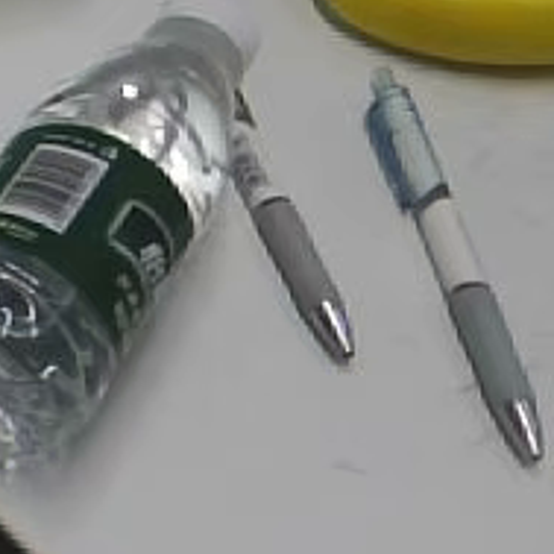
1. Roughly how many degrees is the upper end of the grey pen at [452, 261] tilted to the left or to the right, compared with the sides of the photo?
23 degrees left
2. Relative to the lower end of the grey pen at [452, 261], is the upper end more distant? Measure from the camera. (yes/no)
yes
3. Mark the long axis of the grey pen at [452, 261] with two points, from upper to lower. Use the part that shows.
[373, 71] and [536, 463]
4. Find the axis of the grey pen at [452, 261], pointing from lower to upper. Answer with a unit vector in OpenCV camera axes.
x=-0.22, y=-0.81, z=0.55
